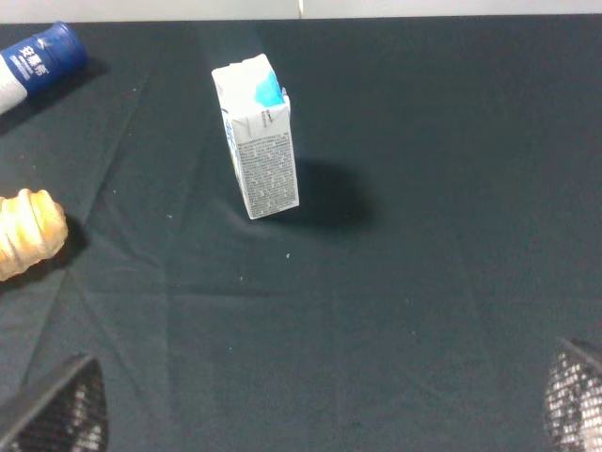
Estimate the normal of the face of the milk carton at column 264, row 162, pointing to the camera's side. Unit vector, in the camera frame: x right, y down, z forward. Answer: (0.30, 0.74, -0.59)
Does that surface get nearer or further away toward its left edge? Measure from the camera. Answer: nearer
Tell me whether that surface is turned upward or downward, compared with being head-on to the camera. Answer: downward
